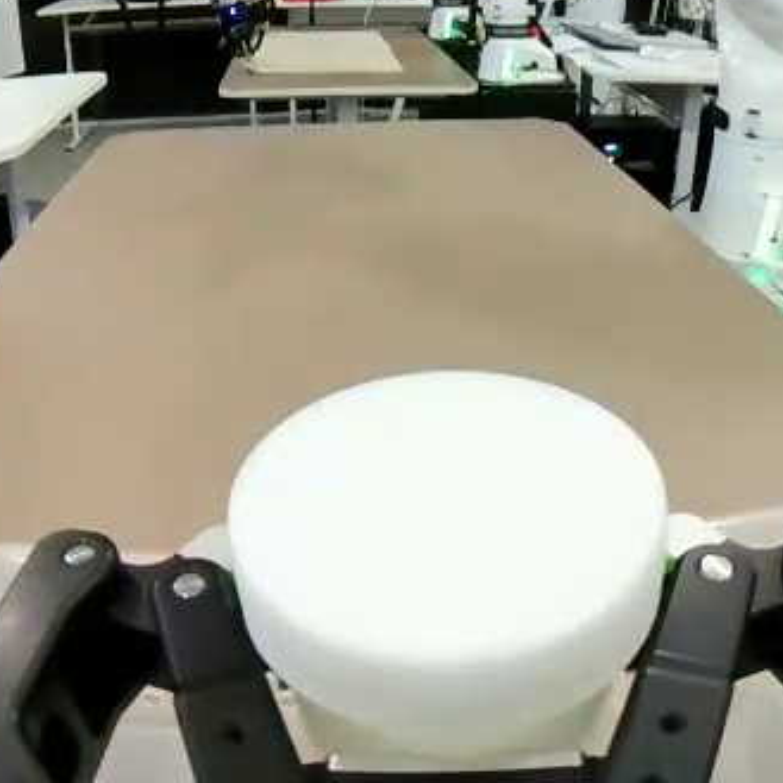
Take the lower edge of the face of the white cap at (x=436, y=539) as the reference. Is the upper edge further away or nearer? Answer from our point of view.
Further away.
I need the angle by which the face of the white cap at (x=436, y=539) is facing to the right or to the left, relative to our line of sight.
3 deg left.
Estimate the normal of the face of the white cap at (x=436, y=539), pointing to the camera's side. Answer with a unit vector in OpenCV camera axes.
(-0.07, -0.78, -0.62)
